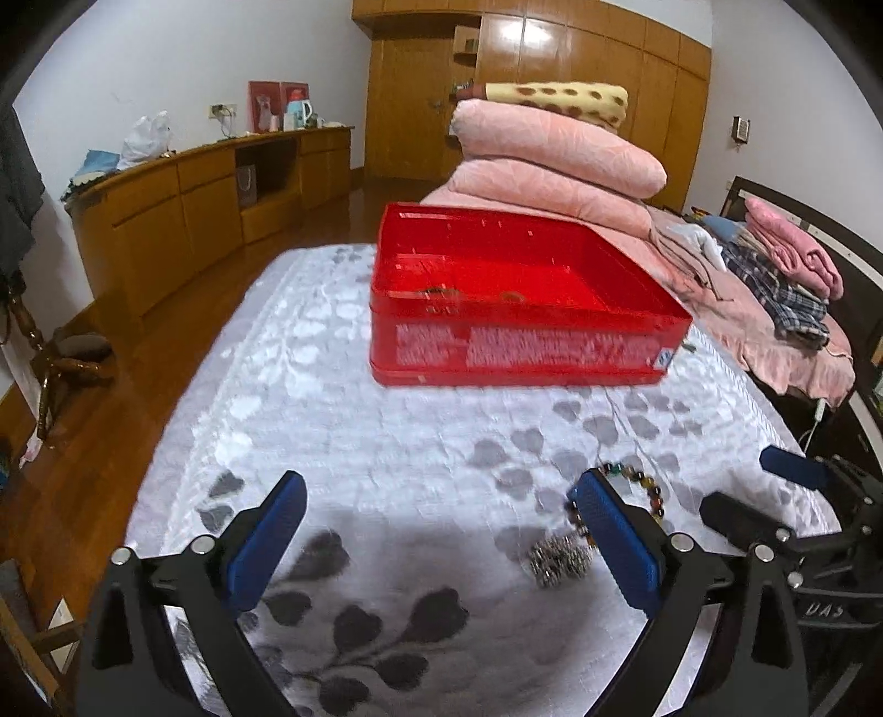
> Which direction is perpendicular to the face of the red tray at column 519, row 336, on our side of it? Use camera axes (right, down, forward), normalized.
x=0.09, y=0.62, z=-0.78
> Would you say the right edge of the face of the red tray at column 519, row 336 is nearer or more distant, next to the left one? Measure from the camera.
More distant.
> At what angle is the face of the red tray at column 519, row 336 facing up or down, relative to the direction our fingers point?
26 deg down.
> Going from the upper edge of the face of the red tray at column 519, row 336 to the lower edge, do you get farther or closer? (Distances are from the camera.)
Farther.
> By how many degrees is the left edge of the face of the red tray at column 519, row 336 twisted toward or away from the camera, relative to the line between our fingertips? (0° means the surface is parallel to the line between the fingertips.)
5 deg toward.
